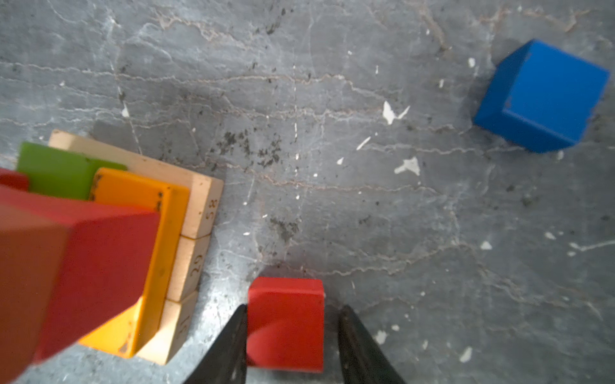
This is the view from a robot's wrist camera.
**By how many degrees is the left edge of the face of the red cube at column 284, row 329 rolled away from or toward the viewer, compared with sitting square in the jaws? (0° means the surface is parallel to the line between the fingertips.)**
2° away.

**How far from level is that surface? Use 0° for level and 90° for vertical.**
2°.

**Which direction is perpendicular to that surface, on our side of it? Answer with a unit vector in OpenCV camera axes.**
[0.04, -0.05, -1.00]

